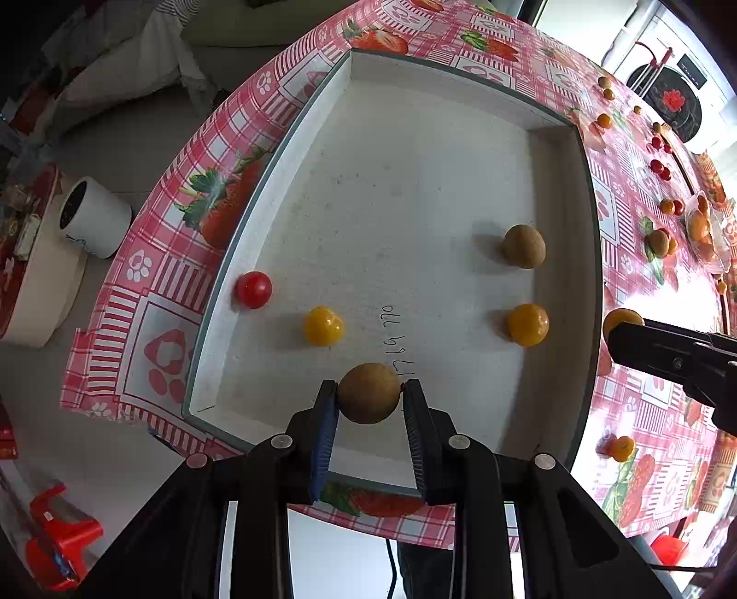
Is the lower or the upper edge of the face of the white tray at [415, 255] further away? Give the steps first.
Normal (right, down, forward): x=0.02, y=-0.23, z=-0.97
Result: Upper

